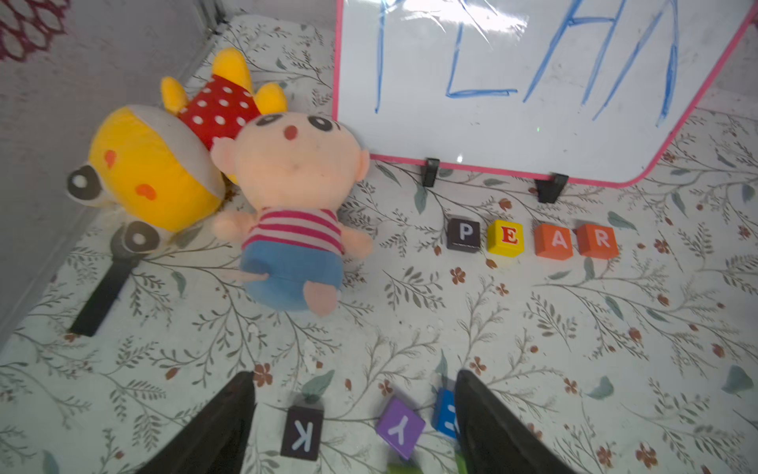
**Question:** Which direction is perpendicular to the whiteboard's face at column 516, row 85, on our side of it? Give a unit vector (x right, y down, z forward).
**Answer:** x=-0.02, y=0.52, z=-0.86

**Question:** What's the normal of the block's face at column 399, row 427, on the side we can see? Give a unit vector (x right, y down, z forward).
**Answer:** x=0.07, y=-0.45, z=-0.89

